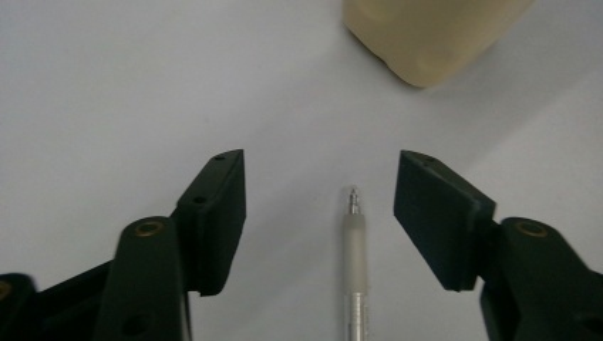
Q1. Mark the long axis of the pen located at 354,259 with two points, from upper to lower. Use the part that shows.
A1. 352,186 and 356,340

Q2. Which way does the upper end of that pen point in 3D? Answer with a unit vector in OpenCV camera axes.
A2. (0.01, -0.98, 0.19)

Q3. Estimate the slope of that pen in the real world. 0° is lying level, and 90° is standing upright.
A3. 3°.

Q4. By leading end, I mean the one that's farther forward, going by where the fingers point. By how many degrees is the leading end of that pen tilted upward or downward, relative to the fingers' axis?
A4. Up by 61°.

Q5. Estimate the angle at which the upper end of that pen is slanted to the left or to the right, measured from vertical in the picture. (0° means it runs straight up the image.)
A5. Left by 1°.

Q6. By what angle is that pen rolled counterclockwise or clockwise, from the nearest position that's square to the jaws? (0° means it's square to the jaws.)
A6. 0°.

